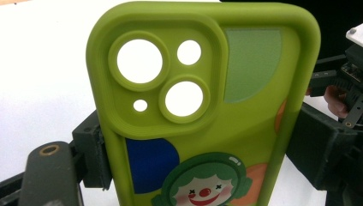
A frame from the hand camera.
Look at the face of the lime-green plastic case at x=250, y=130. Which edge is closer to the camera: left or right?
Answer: Left
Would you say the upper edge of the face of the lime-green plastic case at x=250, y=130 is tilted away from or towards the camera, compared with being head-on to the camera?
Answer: Towards
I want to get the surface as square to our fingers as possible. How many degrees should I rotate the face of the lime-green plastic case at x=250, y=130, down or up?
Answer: Turn it up by 8 deg
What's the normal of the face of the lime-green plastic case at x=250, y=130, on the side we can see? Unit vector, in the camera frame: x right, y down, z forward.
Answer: (0.19, 0.42, -0.89)
